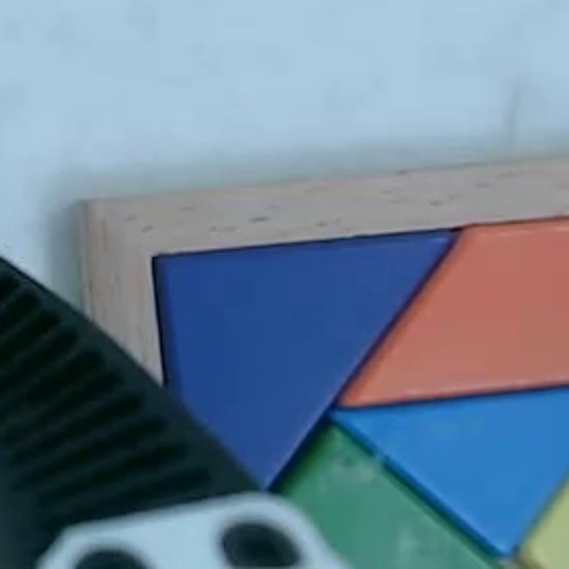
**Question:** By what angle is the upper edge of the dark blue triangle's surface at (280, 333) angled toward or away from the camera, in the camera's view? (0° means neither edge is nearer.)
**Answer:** 9° toward

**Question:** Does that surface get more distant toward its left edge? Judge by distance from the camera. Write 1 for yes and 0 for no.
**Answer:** 0

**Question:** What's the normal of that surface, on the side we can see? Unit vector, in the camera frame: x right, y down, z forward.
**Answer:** [0.32, 0.10, -0.94]

